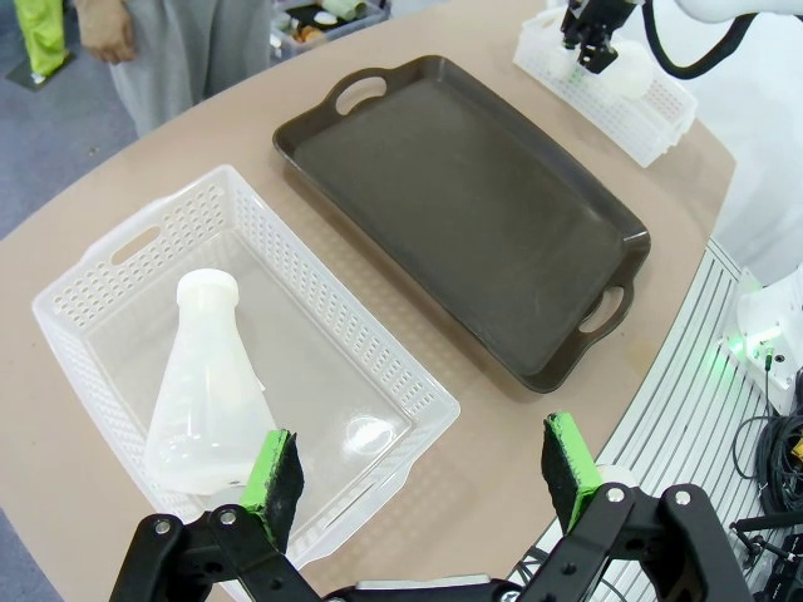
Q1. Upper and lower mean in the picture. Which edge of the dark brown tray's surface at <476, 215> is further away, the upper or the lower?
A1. upper

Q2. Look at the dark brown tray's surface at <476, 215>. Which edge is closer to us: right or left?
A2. left

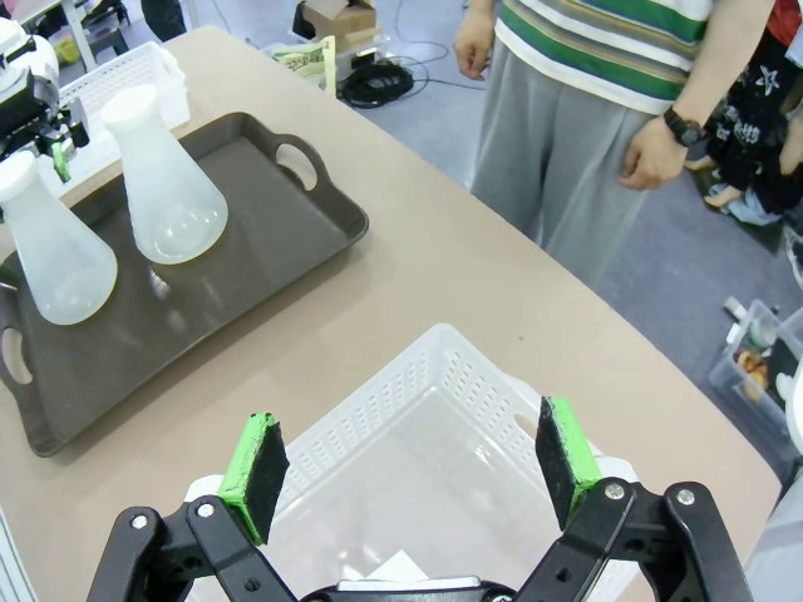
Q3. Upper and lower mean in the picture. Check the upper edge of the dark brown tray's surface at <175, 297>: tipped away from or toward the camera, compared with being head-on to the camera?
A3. away

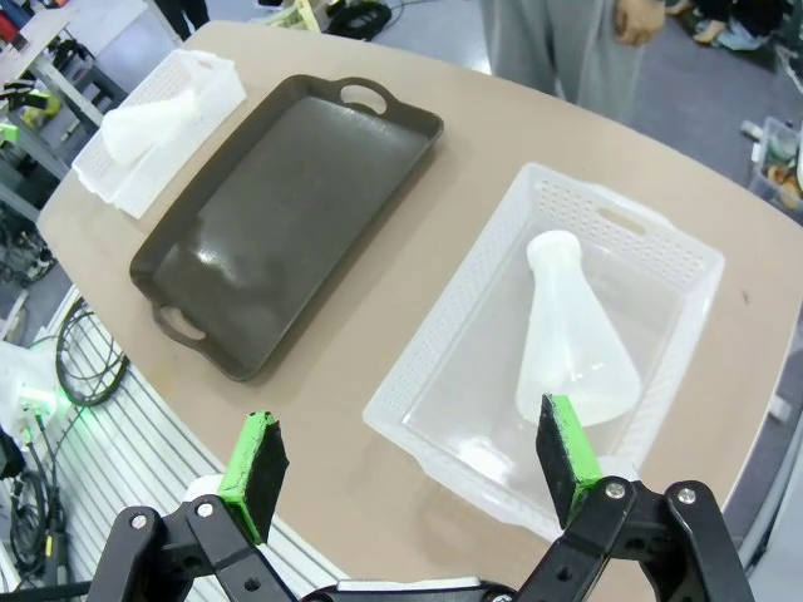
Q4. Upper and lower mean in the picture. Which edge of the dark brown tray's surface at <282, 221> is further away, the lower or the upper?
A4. upper

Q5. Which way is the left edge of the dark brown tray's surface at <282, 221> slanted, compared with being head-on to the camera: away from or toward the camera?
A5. away

